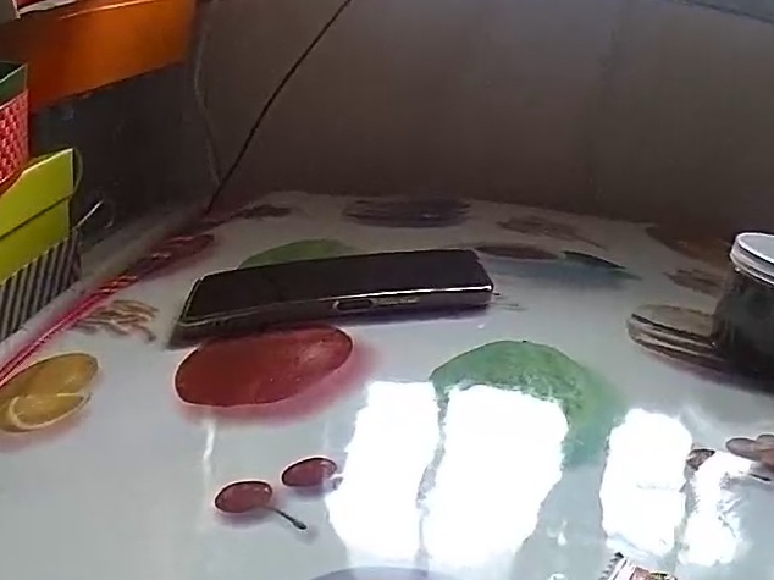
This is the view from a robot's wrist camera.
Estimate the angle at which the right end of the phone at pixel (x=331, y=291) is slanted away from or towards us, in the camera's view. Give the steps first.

Ends: right (x=495, y=280); left (x=170, y=318)
Axis, left to right (right, down, forward): [1.00, -0.03, 0.09]
Result: away by 1°

